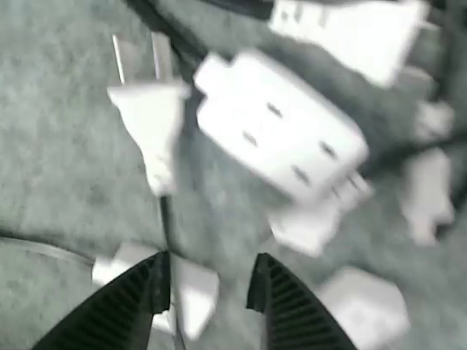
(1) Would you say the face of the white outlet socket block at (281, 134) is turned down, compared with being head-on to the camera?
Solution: Yes.
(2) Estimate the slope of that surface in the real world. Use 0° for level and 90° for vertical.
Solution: 4 degrees.
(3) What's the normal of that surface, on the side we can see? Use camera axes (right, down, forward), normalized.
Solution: (0.00, 0.44, -0.90)
